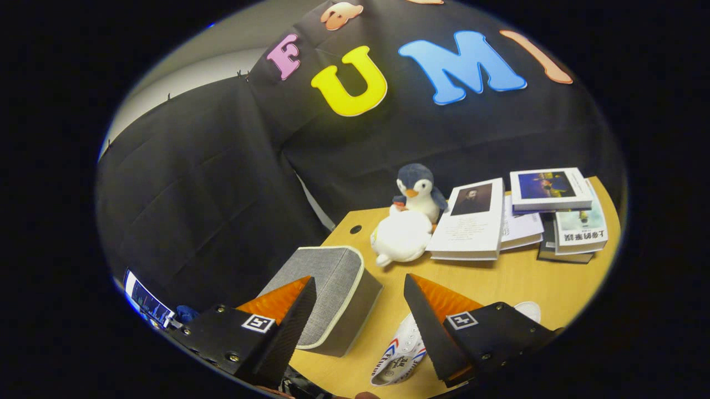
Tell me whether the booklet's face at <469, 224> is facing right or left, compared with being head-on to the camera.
Left
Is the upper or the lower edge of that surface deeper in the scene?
The upper edge
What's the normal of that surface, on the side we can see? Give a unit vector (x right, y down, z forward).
(-0.56, -0.79, -0.26)
